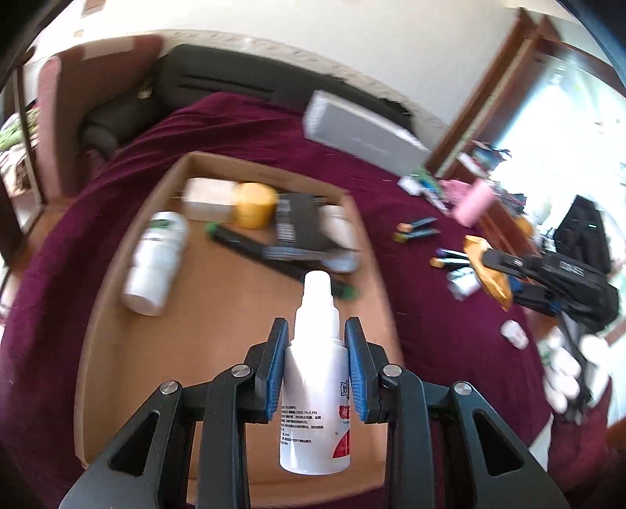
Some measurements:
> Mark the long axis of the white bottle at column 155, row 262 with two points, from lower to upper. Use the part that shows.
column 140, row 313 and column 175, row 212
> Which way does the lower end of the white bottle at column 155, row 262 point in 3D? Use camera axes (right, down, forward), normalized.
[0.01, 0.82, -0.57]
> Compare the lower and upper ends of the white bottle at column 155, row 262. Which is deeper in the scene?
The upper end.
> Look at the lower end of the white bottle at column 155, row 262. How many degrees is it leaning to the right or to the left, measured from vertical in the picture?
To the left by 19°.
